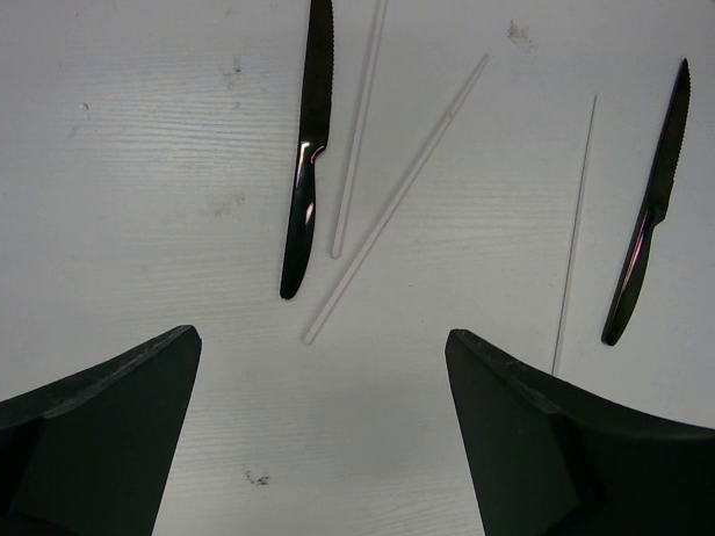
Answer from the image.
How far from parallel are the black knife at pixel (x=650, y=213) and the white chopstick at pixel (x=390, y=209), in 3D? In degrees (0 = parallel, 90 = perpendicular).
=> 18°
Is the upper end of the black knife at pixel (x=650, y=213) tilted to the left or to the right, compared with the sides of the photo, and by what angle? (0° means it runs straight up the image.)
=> right by 16°
